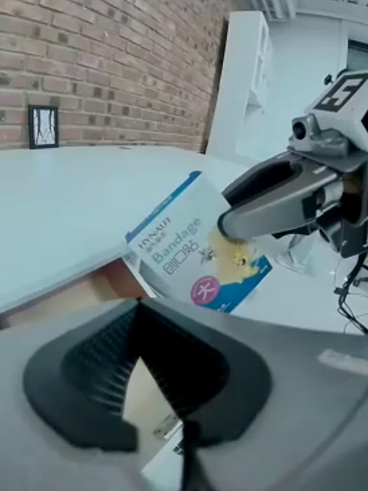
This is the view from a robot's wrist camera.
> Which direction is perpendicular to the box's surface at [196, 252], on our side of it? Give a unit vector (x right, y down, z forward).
[0.34, 0.31, -0.89]
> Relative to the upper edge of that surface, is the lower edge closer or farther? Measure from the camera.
farther
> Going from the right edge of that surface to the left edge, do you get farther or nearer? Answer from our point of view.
nearer
